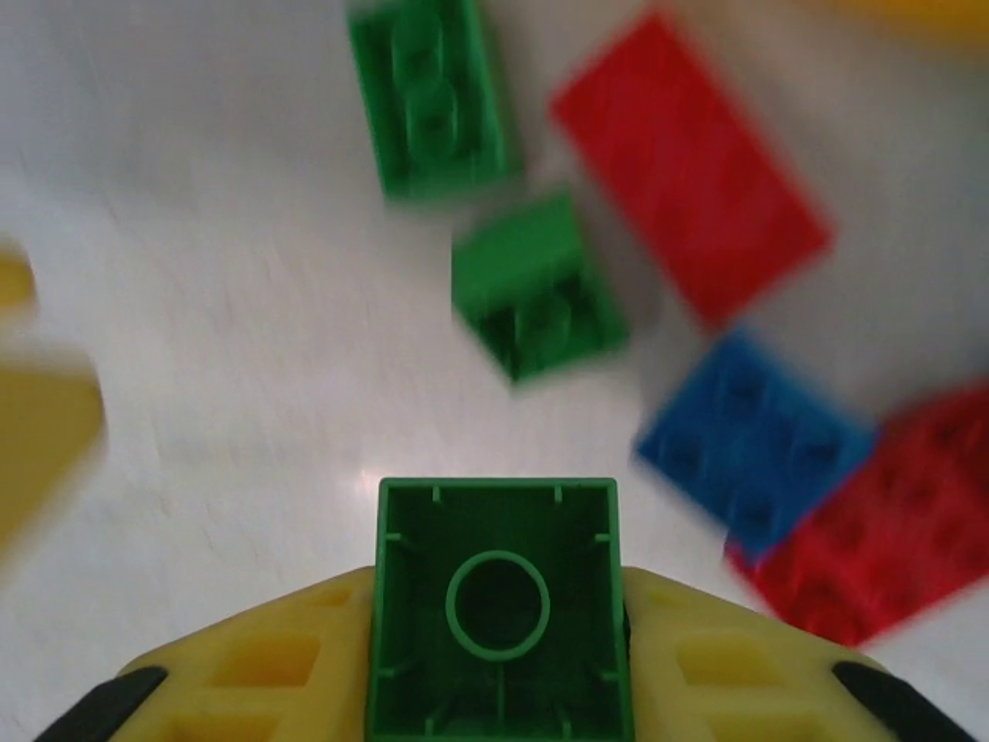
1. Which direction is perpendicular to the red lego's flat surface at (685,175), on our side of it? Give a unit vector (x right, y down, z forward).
[-0.31, 0.10, -0.95]
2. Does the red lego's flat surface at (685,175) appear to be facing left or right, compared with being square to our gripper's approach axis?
Left.
